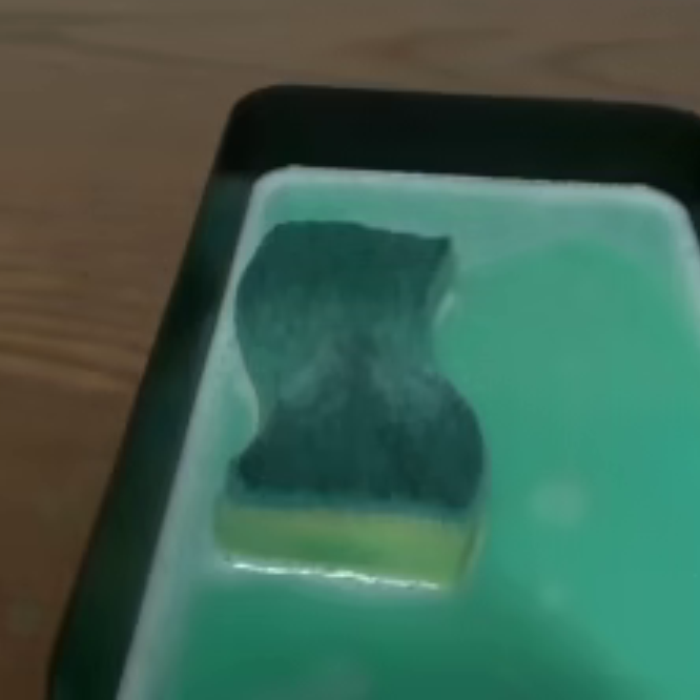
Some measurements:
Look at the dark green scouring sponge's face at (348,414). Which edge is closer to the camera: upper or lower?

lower

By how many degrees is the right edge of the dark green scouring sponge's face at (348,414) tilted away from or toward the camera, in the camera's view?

away by 3 degrees

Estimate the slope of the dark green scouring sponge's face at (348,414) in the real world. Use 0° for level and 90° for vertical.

1 degree

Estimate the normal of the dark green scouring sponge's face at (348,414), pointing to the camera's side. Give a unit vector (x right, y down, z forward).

(0.03, -0.73, -0.68)

